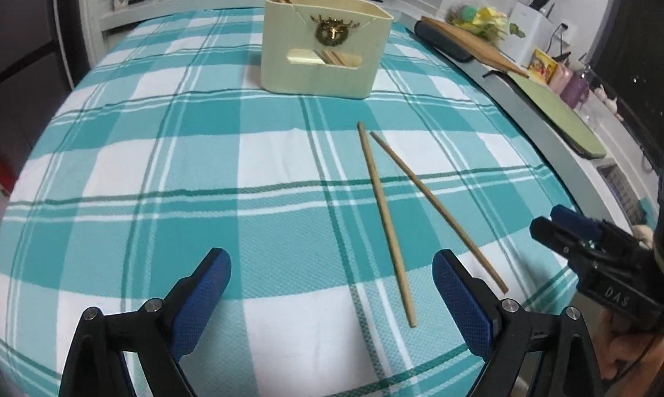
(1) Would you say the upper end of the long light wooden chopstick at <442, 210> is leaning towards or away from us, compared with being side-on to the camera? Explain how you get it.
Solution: Ends: upper <371, 132>; lower <506, 292>
Axis, lower to upper (right, down, forward): (-0.51, -0.73, 0.45)
Result: Away from us
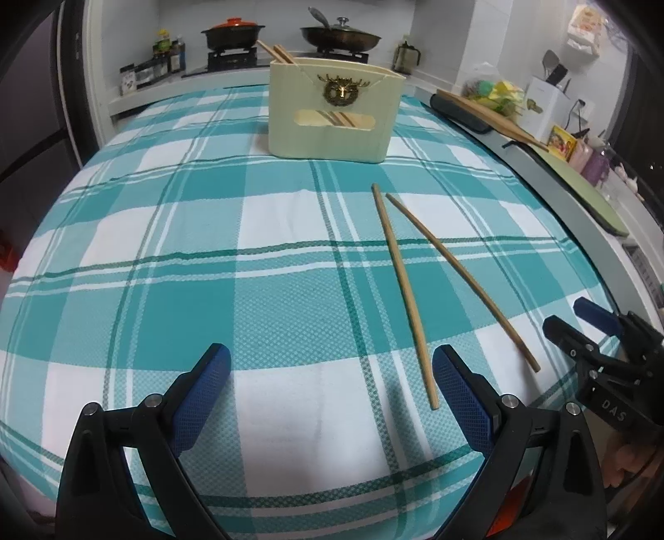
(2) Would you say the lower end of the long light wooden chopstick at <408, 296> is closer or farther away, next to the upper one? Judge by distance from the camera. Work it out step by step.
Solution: Ends: lower <434, 409>; upper <371, 184>
Axis, upper to lower (right, down, forward): (0.07, 0.77, -0.63)
Result: Closer
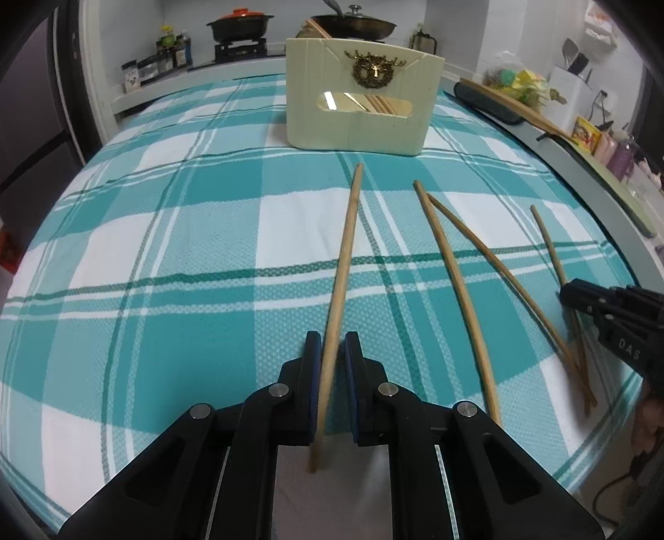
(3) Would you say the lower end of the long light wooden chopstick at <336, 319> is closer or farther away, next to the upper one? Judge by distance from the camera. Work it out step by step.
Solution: Ends: lower <311, 472>; upper <357, 163>
Axis, upper to lower (right, down, forward): (-0.14, 0.78, -0.61)
Result: Closer
